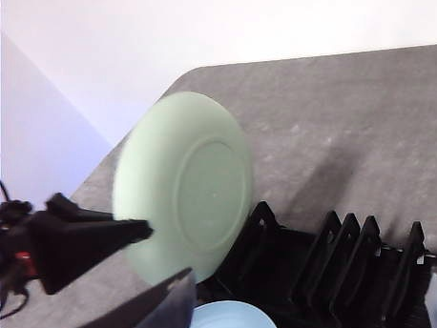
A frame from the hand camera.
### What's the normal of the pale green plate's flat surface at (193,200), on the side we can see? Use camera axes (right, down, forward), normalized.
x=0.72, y=0.12, z=-0.69

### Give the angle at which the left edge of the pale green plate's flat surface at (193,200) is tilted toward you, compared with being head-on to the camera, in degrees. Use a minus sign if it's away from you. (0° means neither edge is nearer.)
44

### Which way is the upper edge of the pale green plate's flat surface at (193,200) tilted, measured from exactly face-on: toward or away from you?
Toward me

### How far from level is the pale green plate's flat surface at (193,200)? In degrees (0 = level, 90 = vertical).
86 degrees

